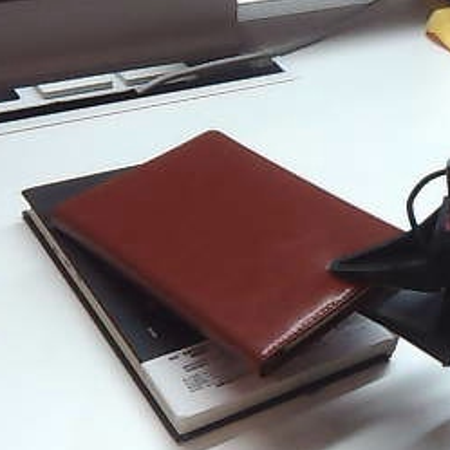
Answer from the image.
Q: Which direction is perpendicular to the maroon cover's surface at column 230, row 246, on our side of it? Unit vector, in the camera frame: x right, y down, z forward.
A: x=-0.09, y=-0.79, z=-0.60
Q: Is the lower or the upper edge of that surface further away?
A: the upper edge
